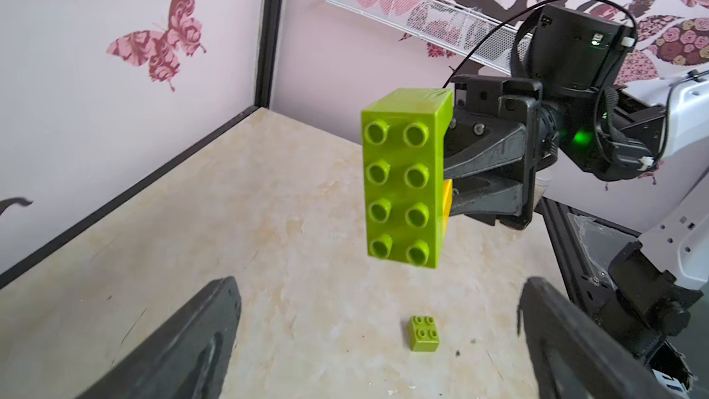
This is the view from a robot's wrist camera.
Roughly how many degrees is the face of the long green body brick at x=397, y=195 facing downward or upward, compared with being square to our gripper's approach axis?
up by 16°

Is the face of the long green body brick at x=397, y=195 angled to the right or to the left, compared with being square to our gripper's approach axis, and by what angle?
left by 15°

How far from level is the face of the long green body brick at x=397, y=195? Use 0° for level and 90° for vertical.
81°

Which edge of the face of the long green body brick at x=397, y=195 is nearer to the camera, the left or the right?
right

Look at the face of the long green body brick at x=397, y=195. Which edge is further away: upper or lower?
lower

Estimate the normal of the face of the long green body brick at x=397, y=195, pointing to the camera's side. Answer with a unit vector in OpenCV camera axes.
x=-0.31, y=0.40, z=-0.86

